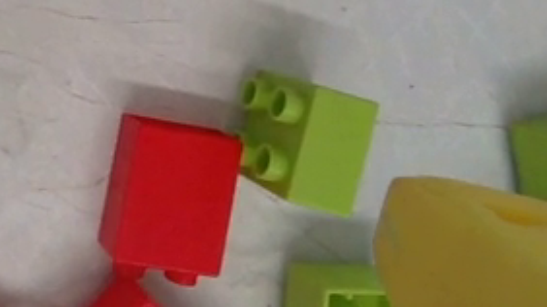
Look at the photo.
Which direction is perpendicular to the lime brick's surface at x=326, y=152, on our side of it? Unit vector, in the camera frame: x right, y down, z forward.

(0.47, 0.24, -0.85)

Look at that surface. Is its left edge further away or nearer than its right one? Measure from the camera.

nearer

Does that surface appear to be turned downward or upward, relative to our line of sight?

down

